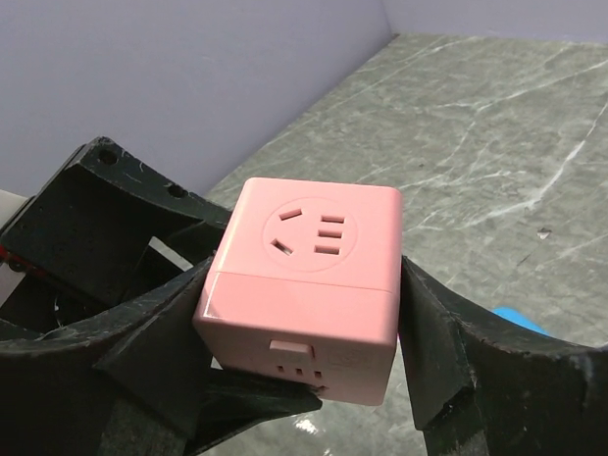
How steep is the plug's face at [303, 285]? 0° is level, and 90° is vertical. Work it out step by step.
Normal (right, down, forward): (-0.09, -0.61, -0.79)
Up: (-0.47, -0.62, -0.62)
Result: 24 degrees
